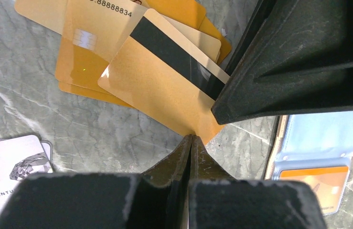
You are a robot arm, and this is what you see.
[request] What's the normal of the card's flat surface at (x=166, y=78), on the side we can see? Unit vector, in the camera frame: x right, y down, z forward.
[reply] x=0.10, y=0.41, z=-0.90
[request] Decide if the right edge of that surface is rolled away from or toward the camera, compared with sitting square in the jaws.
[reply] away
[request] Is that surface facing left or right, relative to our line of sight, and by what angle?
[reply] right by 3 degrees
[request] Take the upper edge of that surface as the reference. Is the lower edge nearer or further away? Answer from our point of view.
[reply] further away
